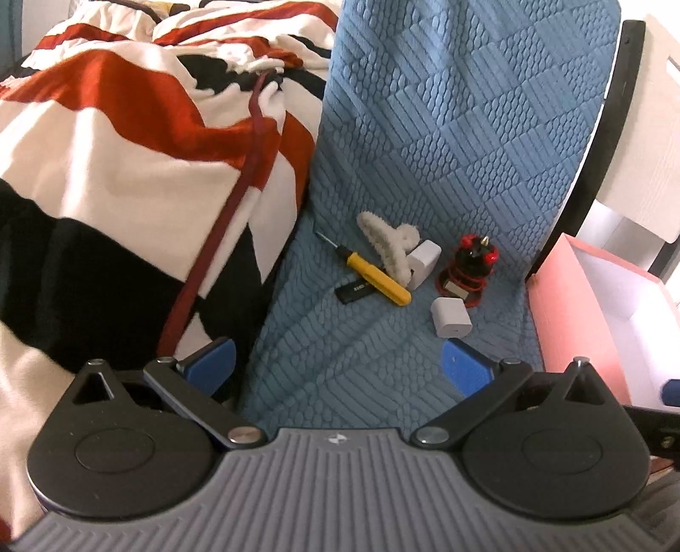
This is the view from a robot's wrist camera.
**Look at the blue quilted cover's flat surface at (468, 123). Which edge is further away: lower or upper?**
Lower

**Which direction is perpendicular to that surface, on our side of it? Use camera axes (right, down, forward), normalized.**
[-0.14, 0.62, -0.77]

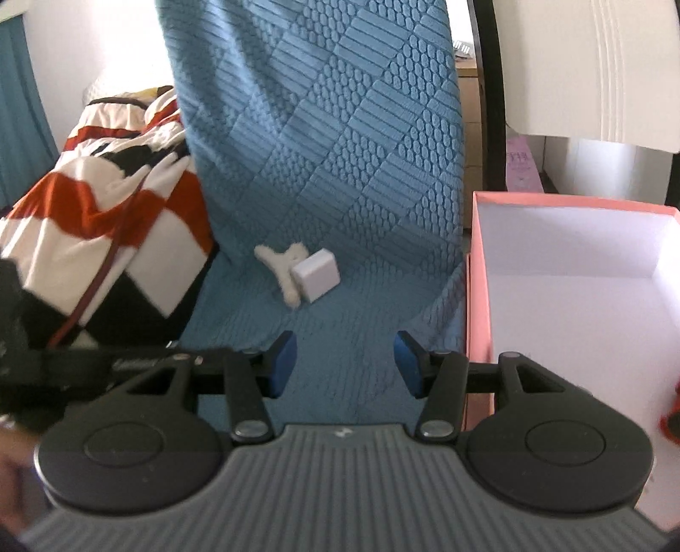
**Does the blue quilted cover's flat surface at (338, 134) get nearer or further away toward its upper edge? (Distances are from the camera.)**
Nearer

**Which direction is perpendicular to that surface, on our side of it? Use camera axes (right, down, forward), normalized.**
[-0.26, 0.58, -0.77]

